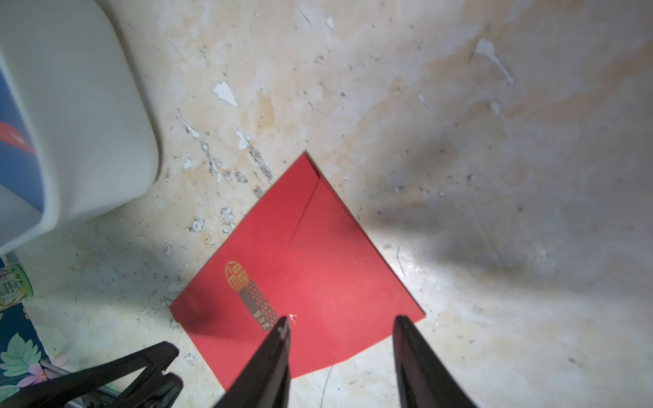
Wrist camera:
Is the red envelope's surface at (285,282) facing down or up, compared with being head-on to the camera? Down
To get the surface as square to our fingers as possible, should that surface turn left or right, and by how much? Turn it right by 23 deg
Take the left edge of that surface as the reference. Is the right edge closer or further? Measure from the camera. Closer
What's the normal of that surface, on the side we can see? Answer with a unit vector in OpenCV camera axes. x=-0.41, y=0.27, z=-0.87
